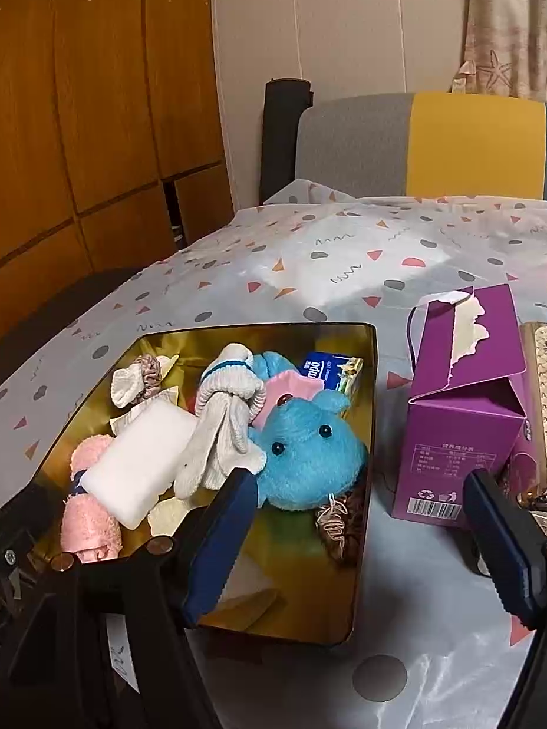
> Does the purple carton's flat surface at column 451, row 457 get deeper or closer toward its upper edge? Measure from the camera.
closer
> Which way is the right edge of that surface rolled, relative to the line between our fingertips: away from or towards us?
towards us
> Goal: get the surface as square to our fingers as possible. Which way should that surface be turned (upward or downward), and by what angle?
turn it 24° upward
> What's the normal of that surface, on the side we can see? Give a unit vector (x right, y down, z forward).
x=-0.39, y=0.60, z=-0.70
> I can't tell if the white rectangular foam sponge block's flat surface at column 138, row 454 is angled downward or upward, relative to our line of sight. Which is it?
upward
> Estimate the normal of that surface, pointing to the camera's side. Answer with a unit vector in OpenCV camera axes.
x=-0.05, y=-0.70, z=-0.71
